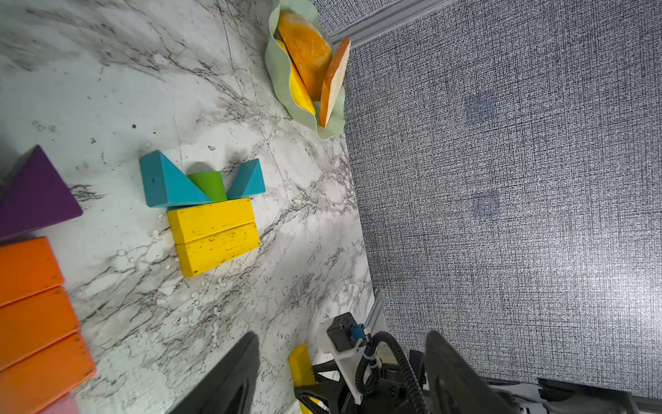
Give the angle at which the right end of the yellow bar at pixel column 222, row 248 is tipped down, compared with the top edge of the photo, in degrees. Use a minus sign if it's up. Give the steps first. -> Ends: right column 258, row 232; left column 179, row 265
Result: -23
